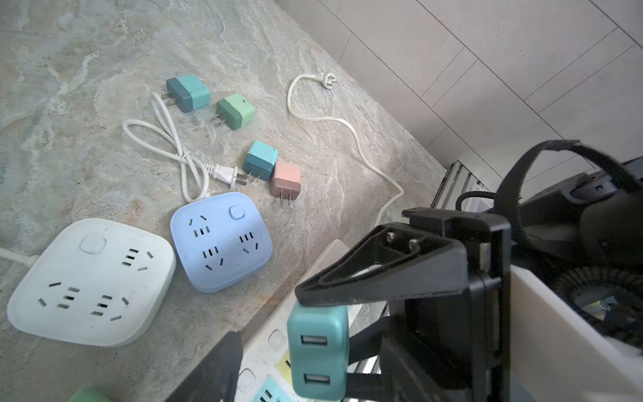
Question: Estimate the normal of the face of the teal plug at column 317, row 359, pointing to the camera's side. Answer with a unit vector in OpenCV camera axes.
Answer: x=-0.08, y=0.12, z=-0.99

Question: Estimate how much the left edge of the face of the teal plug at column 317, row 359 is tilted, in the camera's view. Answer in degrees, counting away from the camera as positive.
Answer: 8

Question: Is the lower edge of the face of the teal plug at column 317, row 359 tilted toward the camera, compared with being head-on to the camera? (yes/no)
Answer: no

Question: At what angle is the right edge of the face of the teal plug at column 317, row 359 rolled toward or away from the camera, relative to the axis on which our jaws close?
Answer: toward the camera by 8°

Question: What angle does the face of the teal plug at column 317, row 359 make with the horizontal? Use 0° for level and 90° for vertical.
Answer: 47°

